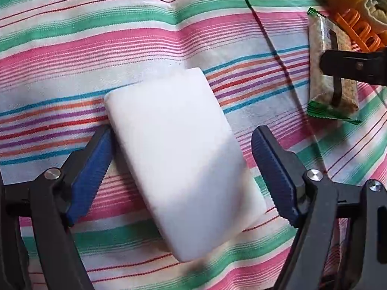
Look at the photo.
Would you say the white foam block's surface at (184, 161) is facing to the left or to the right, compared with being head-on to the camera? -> right
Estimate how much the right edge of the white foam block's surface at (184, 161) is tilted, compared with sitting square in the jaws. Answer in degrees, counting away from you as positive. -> 14
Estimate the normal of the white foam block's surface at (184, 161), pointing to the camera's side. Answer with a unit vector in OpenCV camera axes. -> [0.29, -0.13, -0.95]
